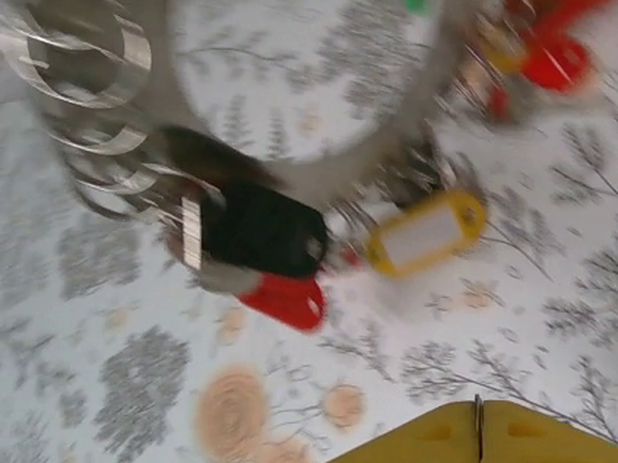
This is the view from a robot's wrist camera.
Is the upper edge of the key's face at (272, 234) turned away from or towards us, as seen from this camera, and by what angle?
towards us by 10°
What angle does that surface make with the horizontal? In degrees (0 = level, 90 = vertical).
81°
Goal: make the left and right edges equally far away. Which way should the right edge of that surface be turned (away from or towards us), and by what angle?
turn it towards us by 36°
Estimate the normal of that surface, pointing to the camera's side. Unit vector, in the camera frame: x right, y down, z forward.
x=0.62, y=0.14, z=-0.77
